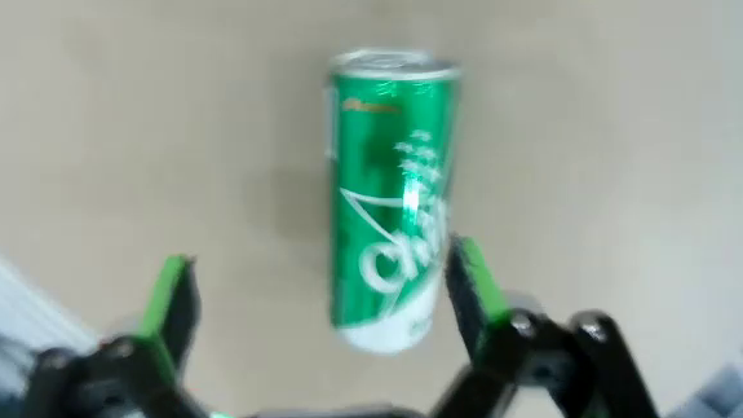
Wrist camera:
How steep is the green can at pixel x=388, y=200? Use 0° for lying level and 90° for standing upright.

3 degrees

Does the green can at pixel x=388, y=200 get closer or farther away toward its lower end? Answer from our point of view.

farther away

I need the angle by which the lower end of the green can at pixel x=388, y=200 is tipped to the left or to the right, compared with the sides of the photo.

0 degrees

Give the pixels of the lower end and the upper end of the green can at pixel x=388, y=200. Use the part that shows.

x=387, y=352 and x=385, y=49

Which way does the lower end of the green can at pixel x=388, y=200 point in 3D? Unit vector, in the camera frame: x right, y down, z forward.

[0.02, 0.90, 0.43]

